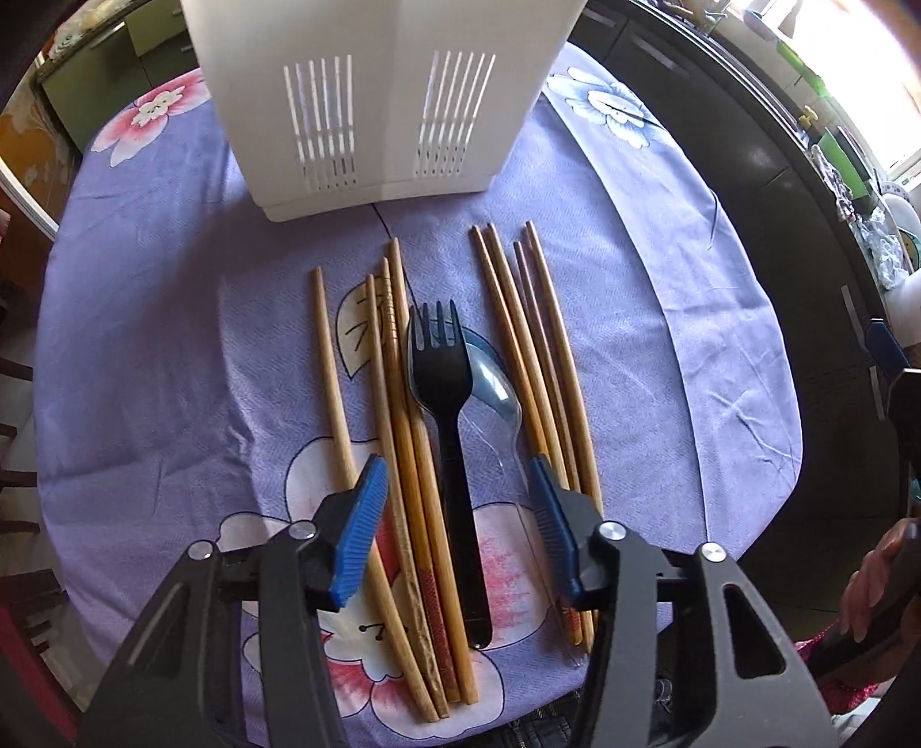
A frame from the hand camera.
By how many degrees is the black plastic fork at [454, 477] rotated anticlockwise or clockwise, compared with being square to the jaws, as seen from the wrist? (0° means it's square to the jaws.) Anticlockwise by 8°
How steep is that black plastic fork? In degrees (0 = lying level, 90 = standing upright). 4°
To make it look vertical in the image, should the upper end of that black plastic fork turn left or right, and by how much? Turn it right by 8°
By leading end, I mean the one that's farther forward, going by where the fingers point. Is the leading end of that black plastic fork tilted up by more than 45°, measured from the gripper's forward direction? Yes
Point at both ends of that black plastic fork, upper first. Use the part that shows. [432, 302] and [479, 648]
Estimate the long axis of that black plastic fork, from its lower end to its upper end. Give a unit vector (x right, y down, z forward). [-0.13, -0.98, 0.13]
